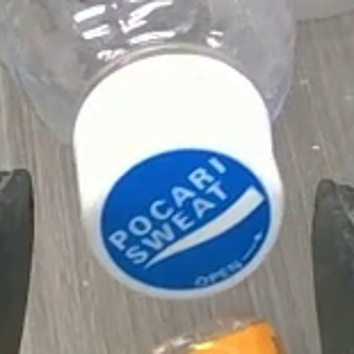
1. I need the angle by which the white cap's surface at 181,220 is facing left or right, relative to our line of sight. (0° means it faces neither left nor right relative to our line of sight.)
right by 7 degrees
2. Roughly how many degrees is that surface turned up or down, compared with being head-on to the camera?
down by 36 degrees
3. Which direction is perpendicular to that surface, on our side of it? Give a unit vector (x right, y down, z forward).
[0.09, 0.56, -0.83]
